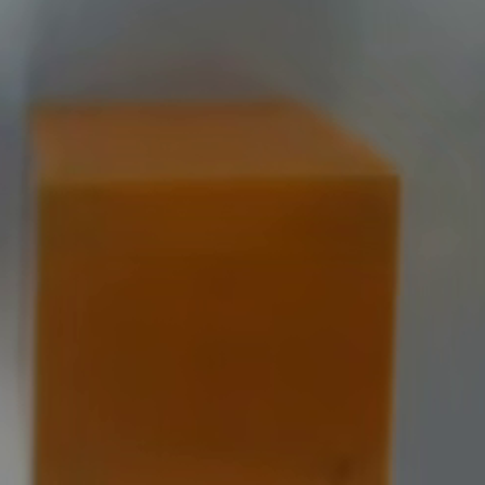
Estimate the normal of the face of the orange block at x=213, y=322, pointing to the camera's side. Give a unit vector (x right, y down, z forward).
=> [0.19, 0.27, -0.95]
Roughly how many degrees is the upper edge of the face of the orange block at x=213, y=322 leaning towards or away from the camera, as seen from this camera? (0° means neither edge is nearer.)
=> 19 deg towards the camera.
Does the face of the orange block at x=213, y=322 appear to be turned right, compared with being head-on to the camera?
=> Yes.
